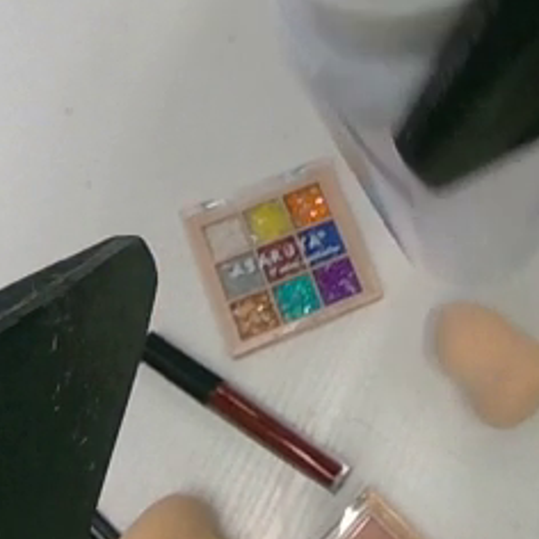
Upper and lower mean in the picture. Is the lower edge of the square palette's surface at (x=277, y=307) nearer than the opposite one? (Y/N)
Y
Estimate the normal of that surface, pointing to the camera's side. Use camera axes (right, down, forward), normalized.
[-0.14, -0.27, -0.95]
